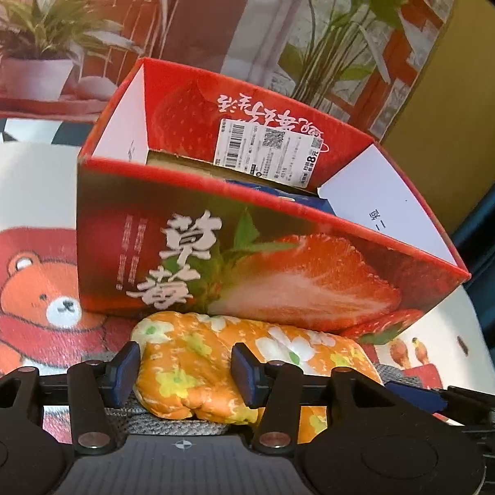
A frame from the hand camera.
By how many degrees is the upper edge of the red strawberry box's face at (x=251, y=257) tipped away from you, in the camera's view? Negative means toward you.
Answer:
-48
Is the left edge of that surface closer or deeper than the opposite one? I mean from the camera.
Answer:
closer
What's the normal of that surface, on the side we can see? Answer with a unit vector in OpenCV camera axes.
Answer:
[0.11, 0.72, -0.68]
